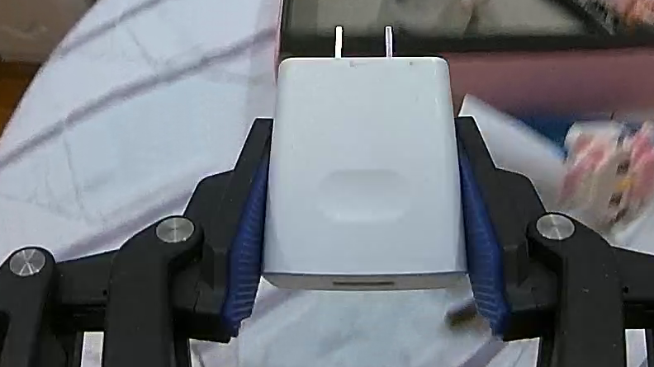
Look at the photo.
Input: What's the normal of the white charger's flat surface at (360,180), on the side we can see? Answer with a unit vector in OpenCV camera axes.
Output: x=-0.03, y=-0.36, z=-0.93
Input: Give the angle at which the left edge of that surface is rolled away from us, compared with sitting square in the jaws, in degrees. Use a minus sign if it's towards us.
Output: 0
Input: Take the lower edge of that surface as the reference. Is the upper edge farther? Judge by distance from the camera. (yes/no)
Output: yes
